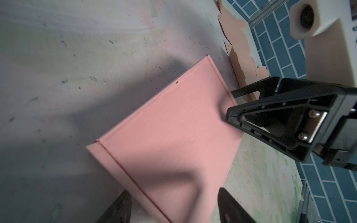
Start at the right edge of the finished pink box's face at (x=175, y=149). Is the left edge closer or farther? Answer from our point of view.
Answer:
Closer
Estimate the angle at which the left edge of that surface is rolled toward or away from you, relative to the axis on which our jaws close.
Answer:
34 degrees toward
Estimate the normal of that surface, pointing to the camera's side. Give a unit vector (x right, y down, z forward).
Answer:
x=0.59, y=-0.28, z=-0.76
